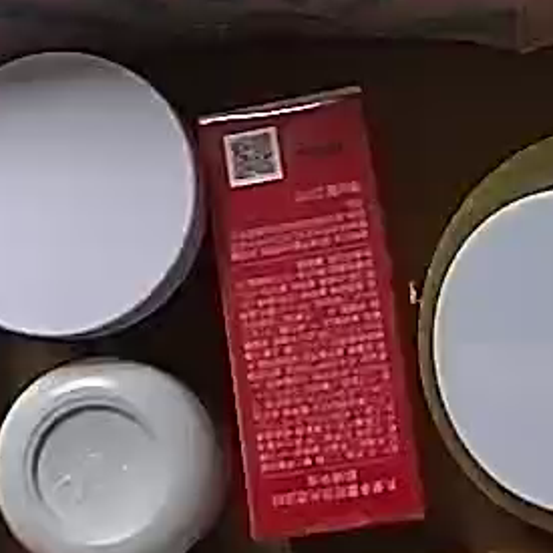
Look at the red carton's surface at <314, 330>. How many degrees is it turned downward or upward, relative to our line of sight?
2 degrees up.
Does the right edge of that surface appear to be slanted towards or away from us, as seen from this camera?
Towards.
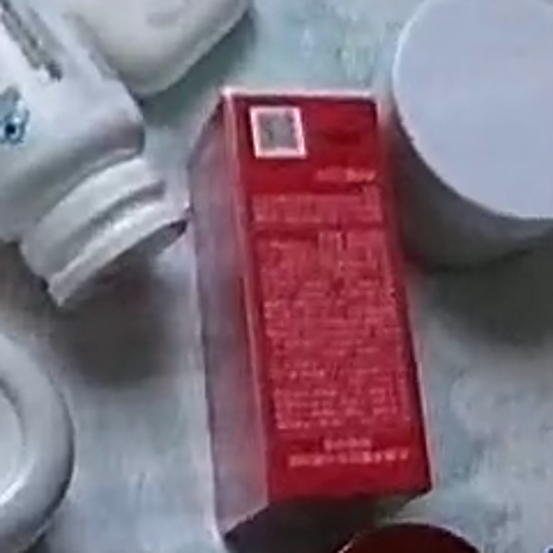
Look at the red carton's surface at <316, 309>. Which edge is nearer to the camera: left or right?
Left.
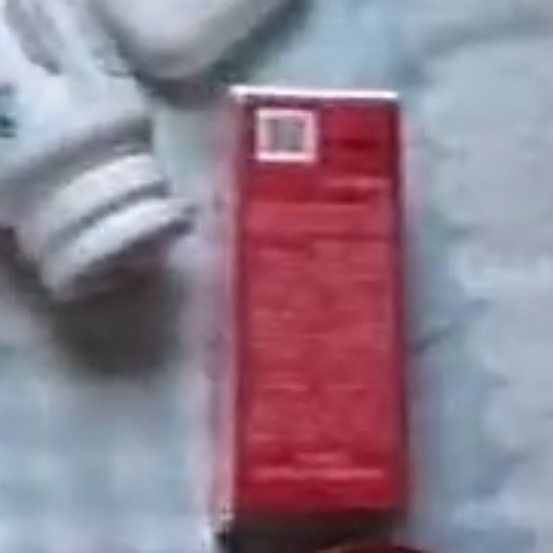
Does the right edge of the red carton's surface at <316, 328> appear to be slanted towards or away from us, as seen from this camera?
Away.
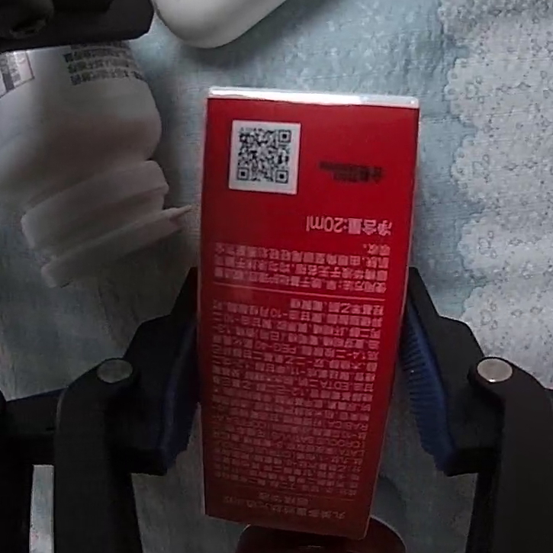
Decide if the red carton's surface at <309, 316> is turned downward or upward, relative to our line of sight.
Down.
